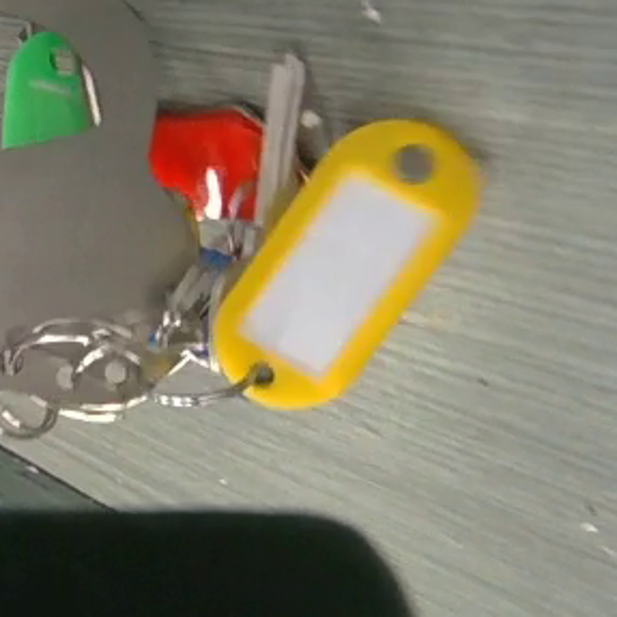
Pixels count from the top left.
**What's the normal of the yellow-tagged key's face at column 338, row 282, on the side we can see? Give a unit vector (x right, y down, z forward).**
[0.19, 0.20, -0.96]

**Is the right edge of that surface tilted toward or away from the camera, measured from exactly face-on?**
away from the camera

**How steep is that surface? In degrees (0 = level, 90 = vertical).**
53°

